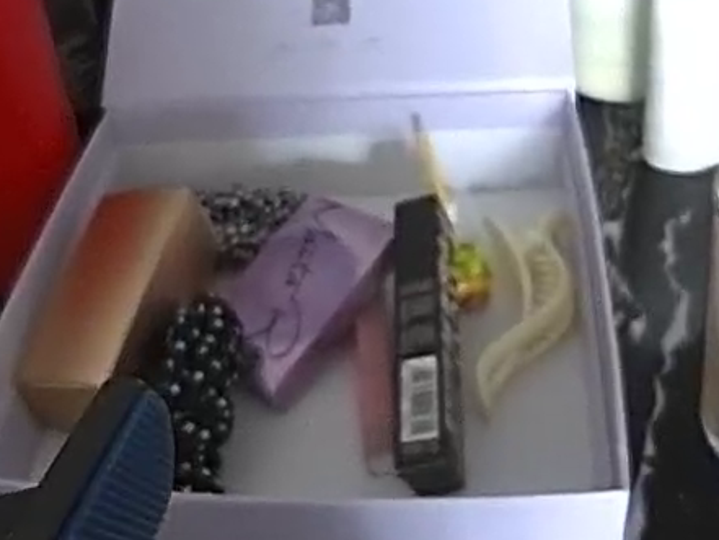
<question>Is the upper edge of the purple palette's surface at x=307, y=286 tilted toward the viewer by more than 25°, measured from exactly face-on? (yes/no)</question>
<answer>No</answer>
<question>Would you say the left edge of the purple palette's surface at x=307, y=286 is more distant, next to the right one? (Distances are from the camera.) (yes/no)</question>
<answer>Yes</answer>
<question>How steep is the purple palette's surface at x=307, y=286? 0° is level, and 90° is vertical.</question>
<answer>14°</answer>
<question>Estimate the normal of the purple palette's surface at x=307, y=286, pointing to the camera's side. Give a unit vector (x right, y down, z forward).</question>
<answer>[-0.25, -0.59, -0.77]</answer>
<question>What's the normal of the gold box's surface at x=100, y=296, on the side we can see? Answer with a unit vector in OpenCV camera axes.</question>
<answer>[-0.31, -0.64, -0.71]</answer>
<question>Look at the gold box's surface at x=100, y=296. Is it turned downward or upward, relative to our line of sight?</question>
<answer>Up</answer>
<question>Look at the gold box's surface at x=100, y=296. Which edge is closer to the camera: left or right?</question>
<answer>Right</answer>
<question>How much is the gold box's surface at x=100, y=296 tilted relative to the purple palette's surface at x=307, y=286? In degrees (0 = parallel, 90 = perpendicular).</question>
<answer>6°</answer>
